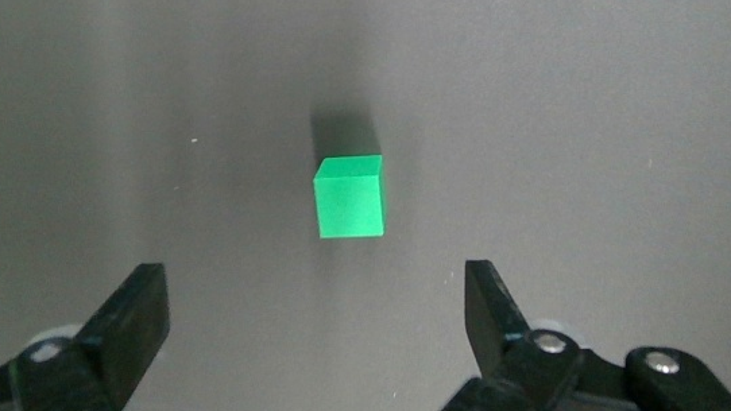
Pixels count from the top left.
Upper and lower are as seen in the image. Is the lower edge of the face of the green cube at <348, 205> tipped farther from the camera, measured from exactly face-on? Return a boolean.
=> True
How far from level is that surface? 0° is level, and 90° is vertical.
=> 2 degrees.
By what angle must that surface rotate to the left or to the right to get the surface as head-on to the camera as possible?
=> Turn it right by 7 degrees.
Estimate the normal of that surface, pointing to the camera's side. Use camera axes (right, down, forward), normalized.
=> [-0.08, 0.38, -0.92]
